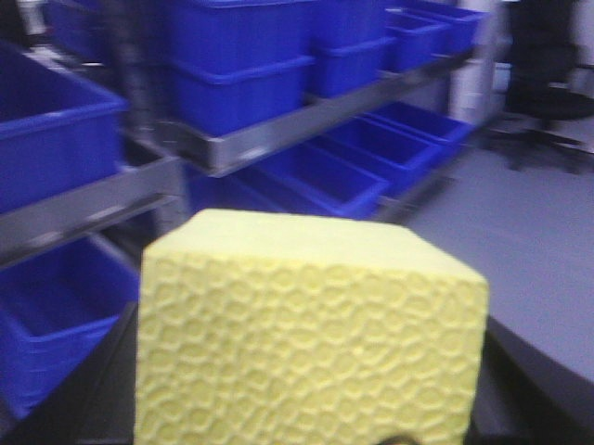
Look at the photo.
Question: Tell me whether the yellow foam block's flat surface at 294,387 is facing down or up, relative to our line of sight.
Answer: Down.

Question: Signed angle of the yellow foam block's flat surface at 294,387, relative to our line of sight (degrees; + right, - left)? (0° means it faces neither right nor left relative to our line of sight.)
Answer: 6

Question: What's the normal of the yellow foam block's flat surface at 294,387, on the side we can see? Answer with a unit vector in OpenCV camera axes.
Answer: [0.09, 0.15, -0.98]

